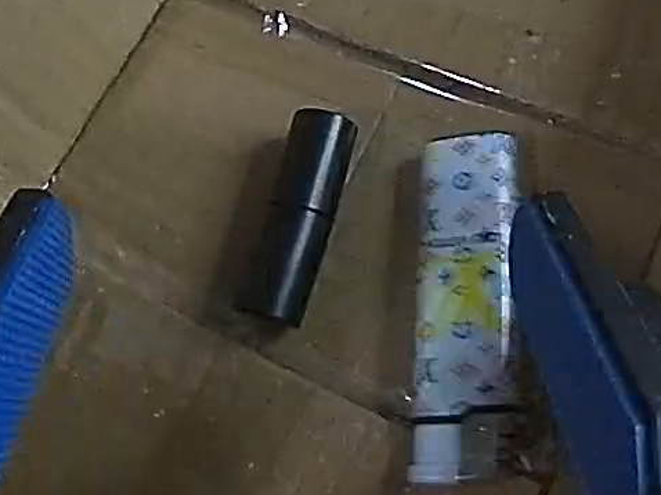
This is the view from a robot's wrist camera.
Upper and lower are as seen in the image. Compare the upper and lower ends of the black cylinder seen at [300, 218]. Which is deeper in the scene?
The upper end.
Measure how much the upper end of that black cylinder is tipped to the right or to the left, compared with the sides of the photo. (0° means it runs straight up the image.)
To the right by 17 deg.
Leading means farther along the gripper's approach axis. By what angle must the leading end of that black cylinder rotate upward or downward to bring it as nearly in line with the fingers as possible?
Turn it downward by 48 deg.
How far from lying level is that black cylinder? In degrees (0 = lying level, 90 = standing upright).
1 deg.
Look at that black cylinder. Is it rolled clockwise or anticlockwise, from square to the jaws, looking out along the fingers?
Clockwise.
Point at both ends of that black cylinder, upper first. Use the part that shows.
[333, 111] and [266, 325]
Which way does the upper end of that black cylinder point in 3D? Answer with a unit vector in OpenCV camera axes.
x=0.28, y=-0.95, z=0.17
